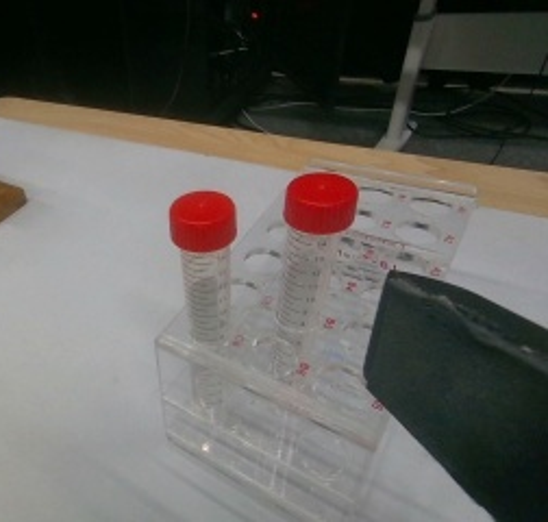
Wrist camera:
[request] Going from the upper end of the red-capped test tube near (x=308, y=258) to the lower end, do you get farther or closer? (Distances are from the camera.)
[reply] farther
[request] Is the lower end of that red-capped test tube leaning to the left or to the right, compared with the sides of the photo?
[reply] to the left
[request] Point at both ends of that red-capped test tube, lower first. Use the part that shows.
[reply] (x=292, y=342) and (x=324, y=172)
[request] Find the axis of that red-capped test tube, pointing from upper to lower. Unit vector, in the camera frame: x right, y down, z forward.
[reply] (-0.08, 0.73, 0.67)
